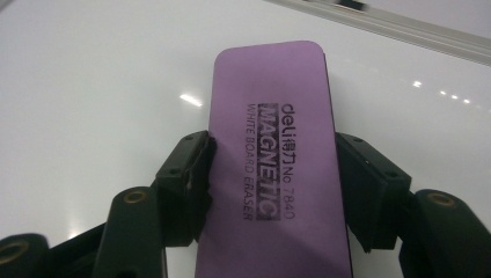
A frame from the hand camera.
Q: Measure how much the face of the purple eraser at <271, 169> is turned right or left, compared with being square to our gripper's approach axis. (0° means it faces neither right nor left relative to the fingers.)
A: 13 degrees left
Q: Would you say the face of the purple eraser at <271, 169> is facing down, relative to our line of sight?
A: No
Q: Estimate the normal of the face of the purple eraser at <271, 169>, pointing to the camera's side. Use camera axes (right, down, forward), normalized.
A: x=-0.16, y=-0.34, z=-0.93
